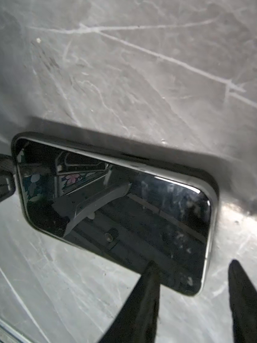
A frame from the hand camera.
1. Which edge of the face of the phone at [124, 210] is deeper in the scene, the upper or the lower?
the lower edge
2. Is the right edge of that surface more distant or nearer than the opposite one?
nearer
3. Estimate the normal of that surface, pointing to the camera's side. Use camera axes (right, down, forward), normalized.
(-0.54, 0.34, -0.77)
